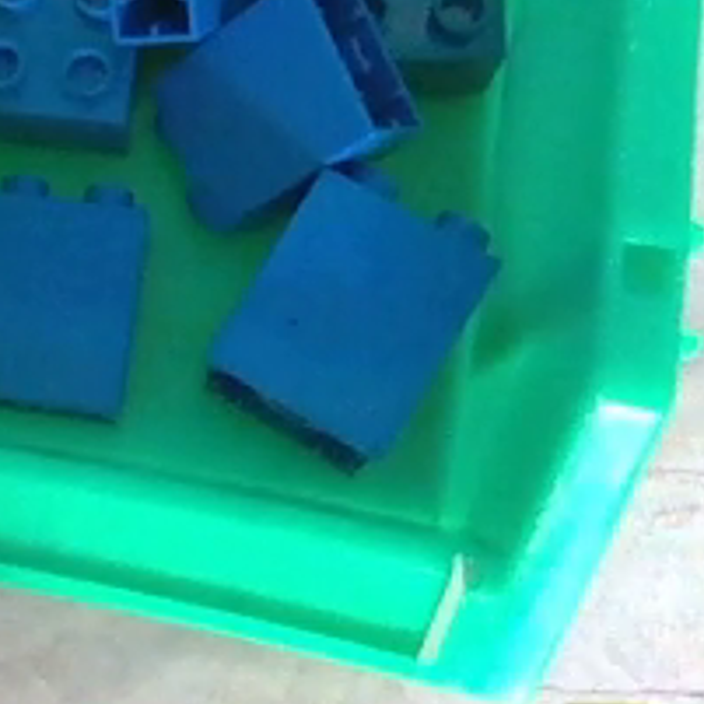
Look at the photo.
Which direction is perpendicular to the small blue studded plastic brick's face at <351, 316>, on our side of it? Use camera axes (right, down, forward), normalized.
[0.12, -0.17, -0.98]

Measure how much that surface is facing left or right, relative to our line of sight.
Right by 7 degrees

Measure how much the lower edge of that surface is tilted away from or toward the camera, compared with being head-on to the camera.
Toward the camera by 11 degrees

